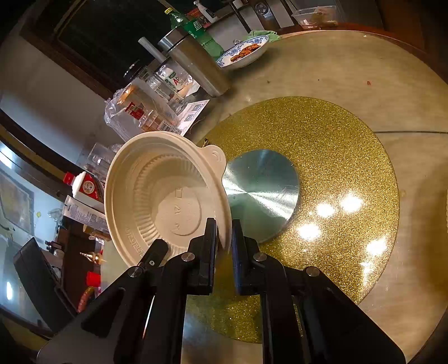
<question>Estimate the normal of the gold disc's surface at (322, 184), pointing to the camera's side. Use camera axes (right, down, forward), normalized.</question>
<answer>x=-0.56, y=-0.44, z=-0.70</answer>
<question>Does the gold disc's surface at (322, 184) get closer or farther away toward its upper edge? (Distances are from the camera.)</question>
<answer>Farther away</answer>
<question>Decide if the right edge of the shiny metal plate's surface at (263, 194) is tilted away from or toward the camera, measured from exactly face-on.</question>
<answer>Toward the camera</answer>
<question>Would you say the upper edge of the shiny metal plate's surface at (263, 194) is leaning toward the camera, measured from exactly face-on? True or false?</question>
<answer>False</answer>
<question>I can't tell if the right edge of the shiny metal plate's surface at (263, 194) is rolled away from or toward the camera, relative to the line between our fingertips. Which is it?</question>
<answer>Toward the camera</answer>
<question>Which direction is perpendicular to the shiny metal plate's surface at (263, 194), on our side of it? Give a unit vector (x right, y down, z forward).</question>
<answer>x=-0.55, y=-0.43, z=-0.71</answer>
